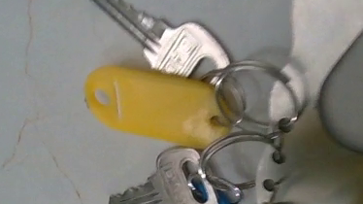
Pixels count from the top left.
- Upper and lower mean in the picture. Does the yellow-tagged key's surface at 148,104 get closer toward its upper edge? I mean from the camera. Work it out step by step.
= Normal (right, down, forward): (-0.46, 0.15, -0.88)
Result: Yes.
